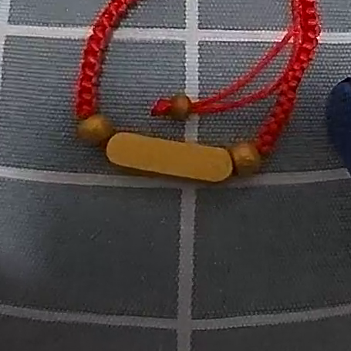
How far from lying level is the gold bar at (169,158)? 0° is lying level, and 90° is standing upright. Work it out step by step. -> Ends: left (106,146); right (233,168)
Axis, right to left (right, down, forward): [-0.98, -0.19, 0.04]
Up: [0.02, 0.02, -1.00]
Result: 4 degrees
